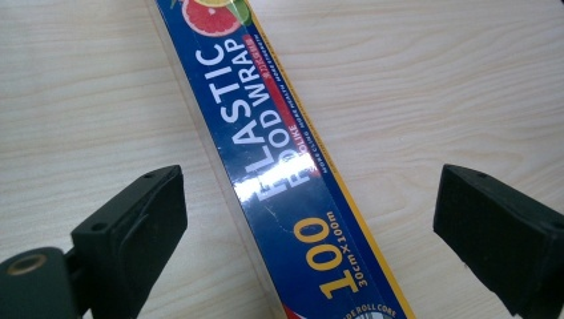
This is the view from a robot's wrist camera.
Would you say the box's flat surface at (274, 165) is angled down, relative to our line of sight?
No
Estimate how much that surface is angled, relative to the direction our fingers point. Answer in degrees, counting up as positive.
35
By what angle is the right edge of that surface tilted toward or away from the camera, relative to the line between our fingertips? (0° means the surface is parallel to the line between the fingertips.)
Away from the camera by 7°
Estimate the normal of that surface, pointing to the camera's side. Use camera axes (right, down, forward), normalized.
[0.12, -0.31, -0.94]
